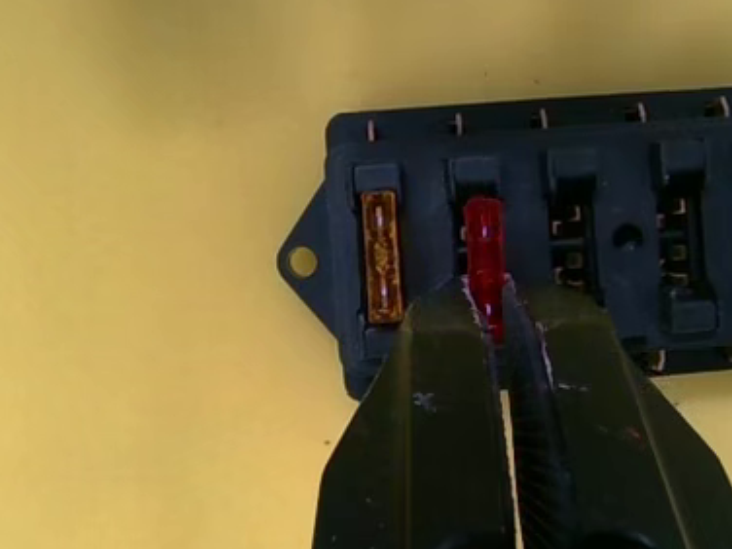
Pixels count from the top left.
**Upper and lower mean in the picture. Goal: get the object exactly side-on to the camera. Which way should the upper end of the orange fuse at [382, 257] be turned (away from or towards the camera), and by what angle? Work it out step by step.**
Ends: upper [377, 190]; lower [386, 324]
Axis, lower to upper (right, down, forward): [-0.07, -1.00, 0.01]
Result: turn it 2° towards the camera

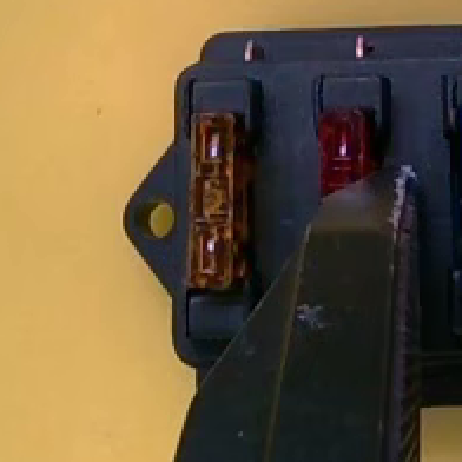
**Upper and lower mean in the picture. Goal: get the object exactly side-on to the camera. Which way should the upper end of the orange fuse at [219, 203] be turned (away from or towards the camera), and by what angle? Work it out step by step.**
Ends: upper [223, 114]; lower [215, 293]
Axis, lower to upper (right, down, forward): [0.03, -1.00, 0.05]
Result: turn it 4° towards the camera

